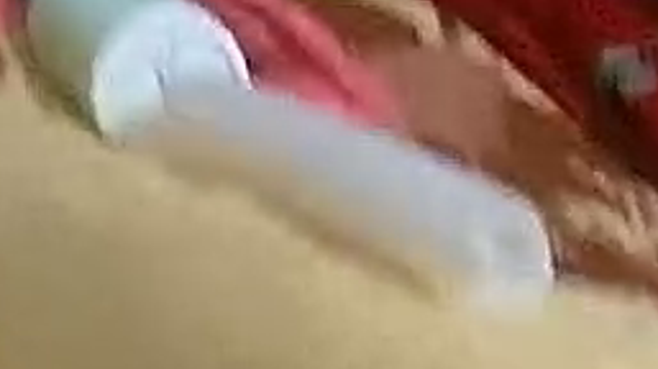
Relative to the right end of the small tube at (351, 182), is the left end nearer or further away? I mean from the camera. Further away.
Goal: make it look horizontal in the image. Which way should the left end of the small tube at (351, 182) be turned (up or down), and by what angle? Turn it down by 24°.
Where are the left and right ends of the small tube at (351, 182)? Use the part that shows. (142, 96) and (554, 281)
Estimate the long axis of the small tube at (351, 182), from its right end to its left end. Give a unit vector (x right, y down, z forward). (-0.72, -0.29, 0.63)
